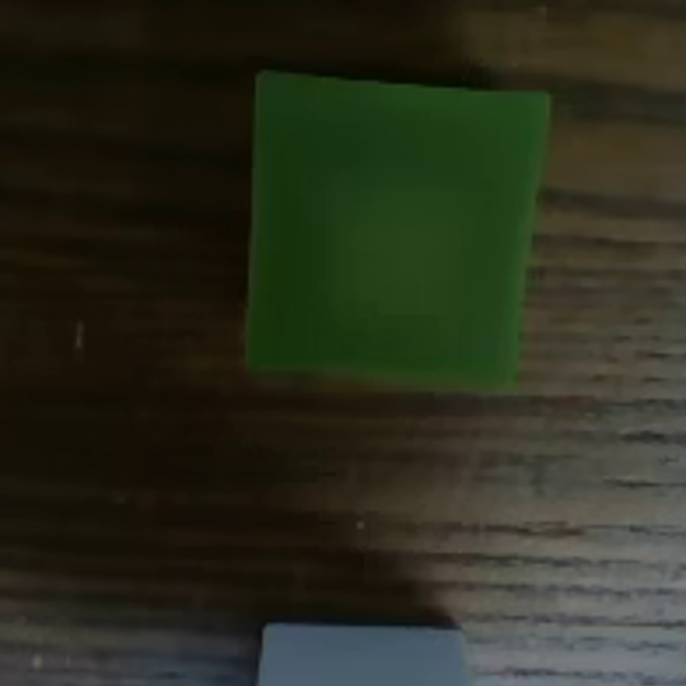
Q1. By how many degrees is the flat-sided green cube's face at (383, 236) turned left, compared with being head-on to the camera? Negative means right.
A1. -2

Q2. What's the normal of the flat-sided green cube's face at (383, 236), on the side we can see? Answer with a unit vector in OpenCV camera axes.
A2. x=0.00, y=0.14, z=-0.99

